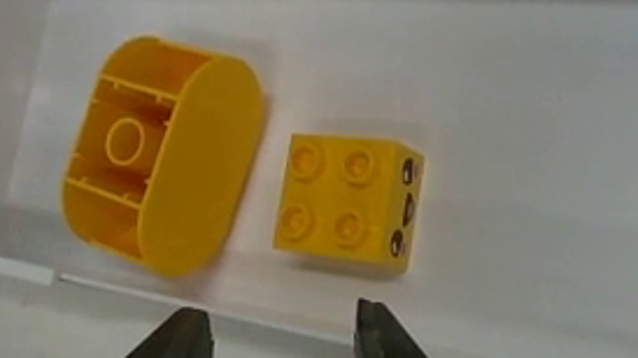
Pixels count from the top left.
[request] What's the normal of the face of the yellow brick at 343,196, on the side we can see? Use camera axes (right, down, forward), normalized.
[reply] x=-0.47, y=-0.18, z=-0.86
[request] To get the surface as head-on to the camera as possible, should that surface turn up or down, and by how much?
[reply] turn it down by 10 degrees
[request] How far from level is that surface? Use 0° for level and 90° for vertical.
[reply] 2 degrees
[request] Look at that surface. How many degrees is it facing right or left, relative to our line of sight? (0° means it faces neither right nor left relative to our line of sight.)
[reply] left by 27 degrees
